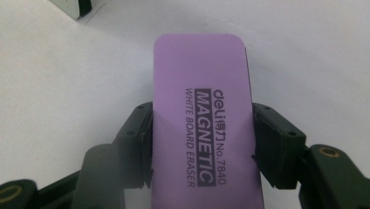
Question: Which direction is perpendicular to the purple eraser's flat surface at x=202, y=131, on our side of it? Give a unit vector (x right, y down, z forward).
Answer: x=0.01, y=-0.19, z=-0.98

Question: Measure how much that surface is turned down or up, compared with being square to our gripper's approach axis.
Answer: up by 29°

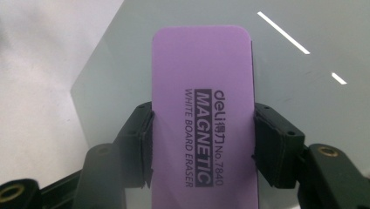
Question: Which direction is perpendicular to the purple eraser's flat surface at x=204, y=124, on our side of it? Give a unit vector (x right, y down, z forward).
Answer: x=-0.08, y=-0.06, z=-0.99

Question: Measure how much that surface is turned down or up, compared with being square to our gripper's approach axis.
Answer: up by 22°

